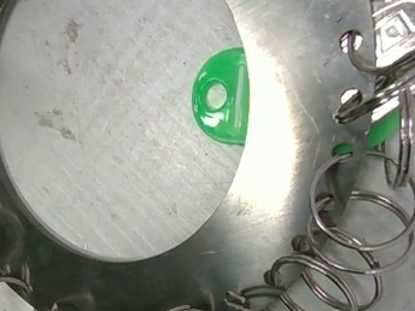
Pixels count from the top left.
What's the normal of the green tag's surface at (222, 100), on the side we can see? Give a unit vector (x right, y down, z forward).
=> (-0.38, 0.07, -0.92)
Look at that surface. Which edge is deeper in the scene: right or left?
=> Left.
